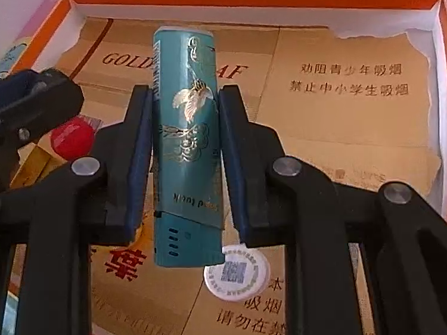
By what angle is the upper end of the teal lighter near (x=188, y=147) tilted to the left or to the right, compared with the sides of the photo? 2° left
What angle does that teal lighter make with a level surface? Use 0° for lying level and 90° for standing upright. 20°
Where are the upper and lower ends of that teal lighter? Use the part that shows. (x=184, y=26) and (x=191, y=266)
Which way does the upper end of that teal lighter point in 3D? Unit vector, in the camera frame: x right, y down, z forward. (-0.05, -1.00, 0.05)
